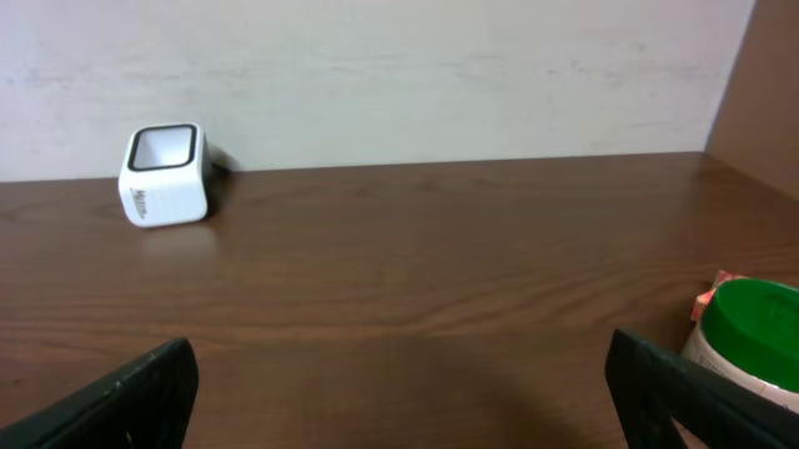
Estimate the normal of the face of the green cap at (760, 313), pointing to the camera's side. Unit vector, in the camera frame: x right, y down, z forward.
x=-0.17, y=-0.87, z=-0.46
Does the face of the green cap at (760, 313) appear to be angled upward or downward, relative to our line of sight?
up
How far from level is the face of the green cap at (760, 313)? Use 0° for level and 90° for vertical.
10 degrees
